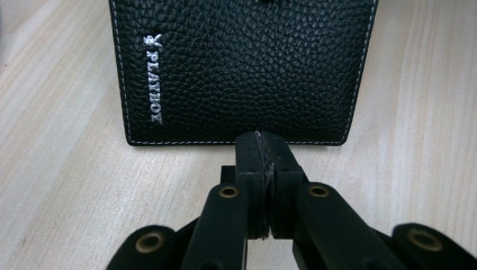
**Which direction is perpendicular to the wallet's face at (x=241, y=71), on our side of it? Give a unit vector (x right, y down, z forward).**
x=0.09, y=0.33, z=-0.94

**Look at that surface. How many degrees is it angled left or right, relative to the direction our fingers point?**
Right by 5°

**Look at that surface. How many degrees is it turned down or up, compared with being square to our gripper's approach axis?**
Down by 2°

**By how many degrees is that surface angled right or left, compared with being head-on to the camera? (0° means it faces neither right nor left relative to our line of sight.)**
Right by 6°

